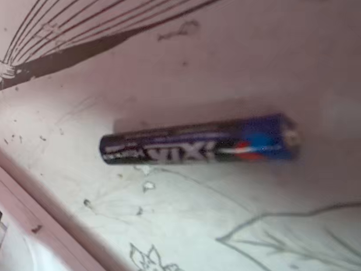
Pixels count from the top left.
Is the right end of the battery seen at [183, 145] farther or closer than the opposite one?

closer

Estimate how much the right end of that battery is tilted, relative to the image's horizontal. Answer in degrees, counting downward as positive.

-4

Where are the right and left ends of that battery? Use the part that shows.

[298, 137] and [99, 151]

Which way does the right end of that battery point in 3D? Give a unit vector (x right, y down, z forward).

[0.91, -0.14, -0.38]

